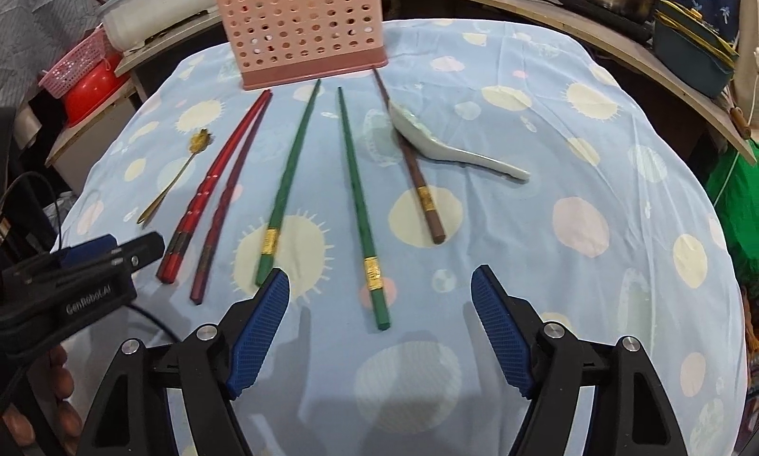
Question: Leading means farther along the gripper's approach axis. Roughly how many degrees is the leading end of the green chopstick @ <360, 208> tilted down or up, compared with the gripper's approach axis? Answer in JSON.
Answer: {"direction": "up", "degrees": 33}

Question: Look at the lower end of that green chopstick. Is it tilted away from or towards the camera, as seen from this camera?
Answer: Towards

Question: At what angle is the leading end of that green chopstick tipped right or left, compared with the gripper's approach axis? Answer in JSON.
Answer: {"direction": "left", "degrees": 13}

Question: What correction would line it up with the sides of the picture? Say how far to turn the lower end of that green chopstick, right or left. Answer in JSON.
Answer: {"turn": "left", "degrees": 10}

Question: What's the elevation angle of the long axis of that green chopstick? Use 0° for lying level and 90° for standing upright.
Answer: 1 deg

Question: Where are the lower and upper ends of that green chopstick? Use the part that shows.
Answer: <384, 330> and <339, 87>

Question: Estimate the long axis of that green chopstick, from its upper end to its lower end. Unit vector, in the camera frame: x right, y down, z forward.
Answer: (0.18, 0.79, -0.58)

